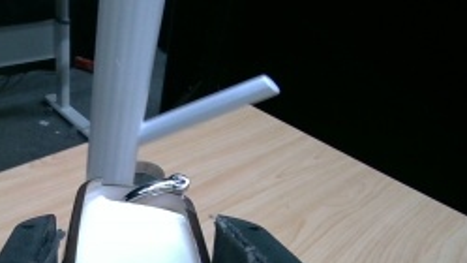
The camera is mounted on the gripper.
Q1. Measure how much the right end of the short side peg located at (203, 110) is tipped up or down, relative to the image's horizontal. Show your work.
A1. Ends: right (277, 82); left (136, 135)
Result: 21 deg up.

